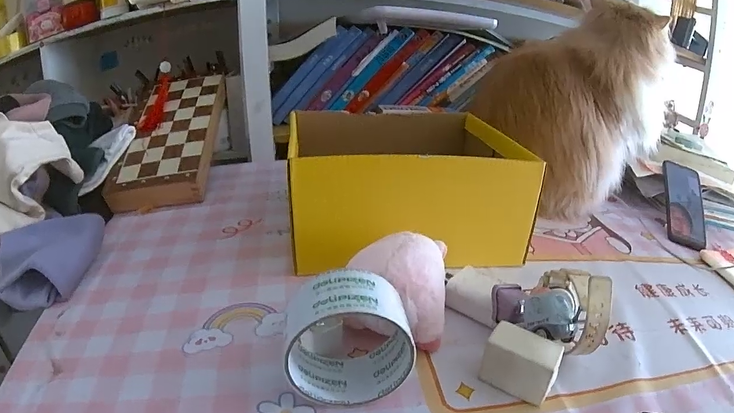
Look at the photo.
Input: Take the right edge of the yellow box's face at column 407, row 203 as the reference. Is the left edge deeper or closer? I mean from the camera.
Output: Closer.
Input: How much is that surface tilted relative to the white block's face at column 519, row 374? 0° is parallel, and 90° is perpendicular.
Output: 41°.
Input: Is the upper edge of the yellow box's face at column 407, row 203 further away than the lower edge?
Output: No.
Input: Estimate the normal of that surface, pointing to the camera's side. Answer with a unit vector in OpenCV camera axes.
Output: (0.14, 0.42, -0.89)
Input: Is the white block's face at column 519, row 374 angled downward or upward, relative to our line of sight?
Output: Downward.
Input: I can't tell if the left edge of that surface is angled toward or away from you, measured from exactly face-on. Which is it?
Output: Away from me.
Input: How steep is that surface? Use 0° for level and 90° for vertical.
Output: 90°.
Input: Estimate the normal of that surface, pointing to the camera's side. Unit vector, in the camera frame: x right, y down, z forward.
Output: (-0.54, 0.33, -0.77)
